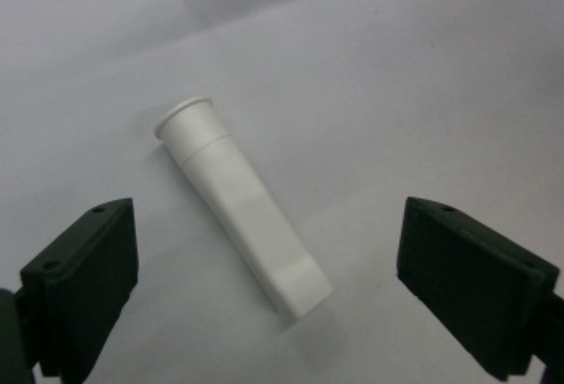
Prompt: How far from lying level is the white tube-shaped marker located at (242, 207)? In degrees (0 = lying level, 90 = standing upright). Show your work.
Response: Ends: upper (173, 107); lower (313, 309)
Axis, lower to upper (right, down, forward): [-0.57, -0.82, 0.02]
Up: [0.29, -0.27, -0.92]
Result: 2 deg

